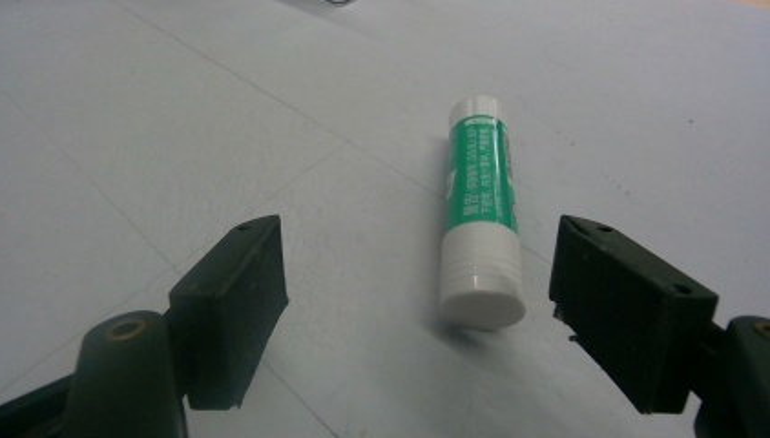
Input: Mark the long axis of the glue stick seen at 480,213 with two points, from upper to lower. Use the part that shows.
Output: 479,96 and 481,328
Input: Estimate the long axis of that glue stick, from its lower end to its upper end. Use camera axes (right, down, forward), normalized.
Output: (0.14, -0.80, 0.58)
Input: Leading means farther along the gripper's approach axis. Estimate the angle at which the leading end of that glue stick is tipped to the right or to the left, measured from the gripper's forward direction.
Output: right by 10°
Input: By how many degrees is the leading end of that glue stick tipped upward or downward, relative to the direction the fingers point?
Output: up by 37°
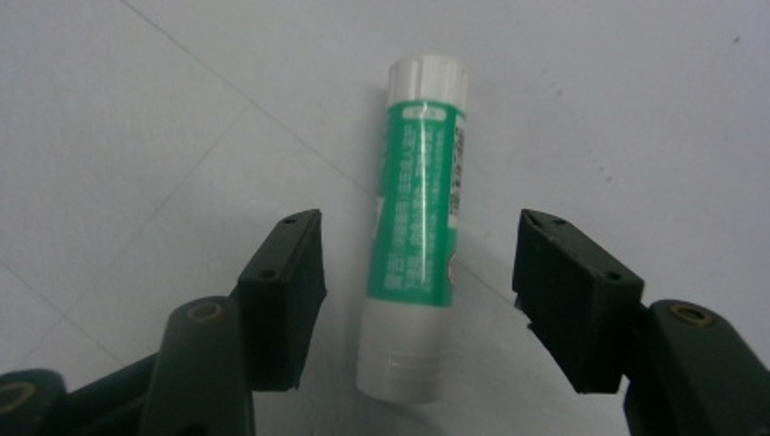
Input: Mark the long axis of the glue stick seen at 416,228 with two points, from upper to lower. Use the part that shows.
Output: 433,55 and 398,402
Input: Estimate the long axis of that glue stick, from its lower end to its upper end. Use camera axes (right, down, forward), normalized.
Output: (0.11, -0.99, 0.10)
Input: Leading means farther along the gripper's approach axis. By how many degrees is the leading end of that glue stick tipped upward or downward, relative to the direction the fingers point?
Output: up by 67°
